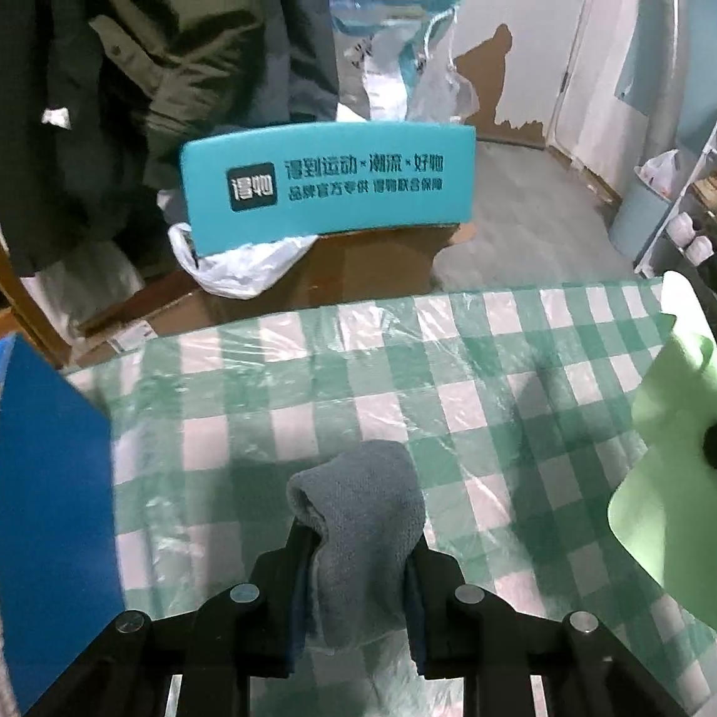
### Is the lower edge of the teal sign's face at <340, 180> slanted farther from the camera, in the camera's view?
yes

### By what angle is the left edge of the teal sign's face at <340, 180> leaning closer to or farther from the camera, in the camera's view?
15° closer

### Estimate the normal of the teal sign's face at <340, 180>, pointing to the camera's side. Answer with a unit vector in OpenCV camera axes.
(0.29, 0.56, -0.77)

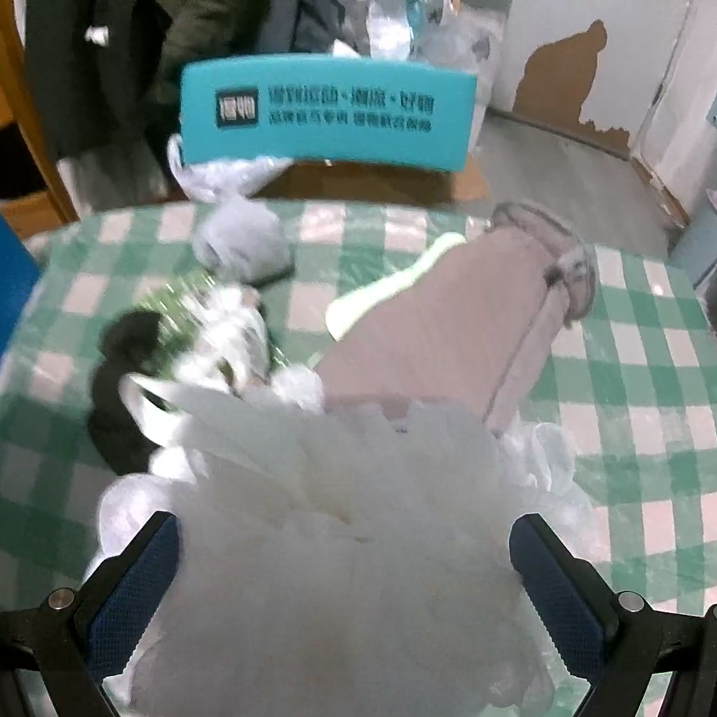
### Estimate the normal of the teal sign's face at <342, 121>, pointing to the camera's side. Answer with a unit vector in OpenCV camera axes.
(0.03, 0.65, -0.76)

